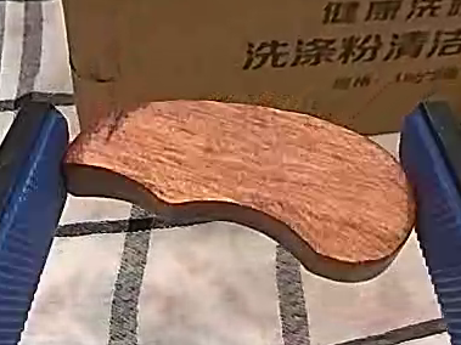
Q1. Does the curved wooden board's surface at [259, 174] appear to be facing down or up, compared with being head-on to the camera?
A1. Up.

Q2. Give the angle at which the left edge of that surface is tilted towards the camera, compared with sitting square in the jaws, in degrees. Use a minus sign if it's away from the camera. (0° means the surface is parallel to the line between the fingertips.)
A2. 0

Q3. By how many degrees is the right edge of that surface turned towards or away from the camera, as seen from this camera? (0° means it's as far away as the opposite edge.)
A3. Away from the camera by 2°.

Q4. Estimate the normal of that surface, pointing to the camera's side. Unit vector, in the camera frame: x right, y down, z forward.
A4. [0.00, -0.38, -0.93]

